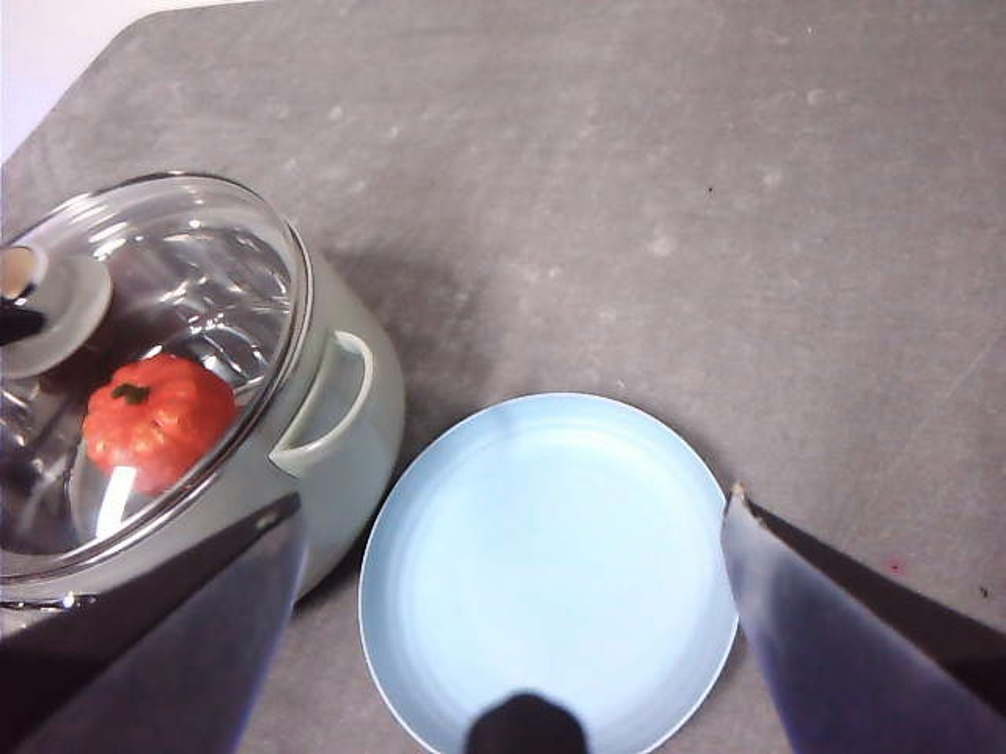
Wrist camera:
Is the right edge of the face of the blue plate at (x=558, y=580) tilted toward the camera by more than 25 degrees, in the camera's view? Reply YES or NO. NO
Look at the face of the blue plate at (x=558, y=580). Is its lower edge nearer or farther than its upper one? Nearer
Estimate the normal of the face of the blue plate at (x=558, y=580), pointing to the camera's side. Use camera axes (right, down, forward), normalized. (-0.29, -0.50, -0.81)
